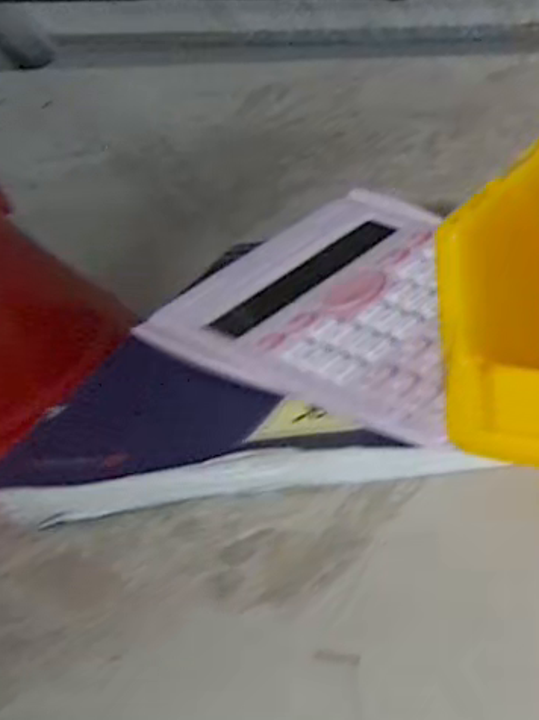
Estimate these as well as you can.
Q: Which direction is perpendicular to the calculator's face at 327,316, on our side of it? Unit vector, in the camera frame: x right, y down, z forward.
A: x=-0.54, y=-0.69, z=-0.48
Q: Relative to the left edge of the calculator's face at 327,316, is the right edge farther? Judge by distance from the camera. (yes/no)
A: No
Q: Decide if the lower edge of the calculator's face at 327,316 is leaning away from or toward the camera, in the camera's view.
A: Toward the camera
